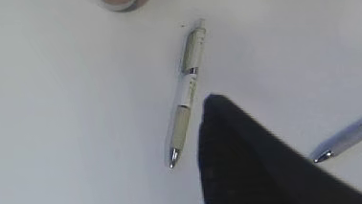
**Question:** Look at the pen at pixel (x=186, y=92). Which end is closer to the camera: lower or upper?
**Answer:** lower

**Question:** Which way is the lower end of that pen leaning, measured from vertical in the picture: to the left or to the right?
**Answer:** left

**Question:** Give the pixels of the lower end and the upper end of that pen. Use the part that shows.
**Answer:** (x=173, y=168) and (x=198, y=18)

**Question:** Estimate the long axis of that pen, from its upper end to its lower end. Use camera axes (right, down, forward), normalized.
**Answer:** x=-0.18, y=0.93, z=-0.32

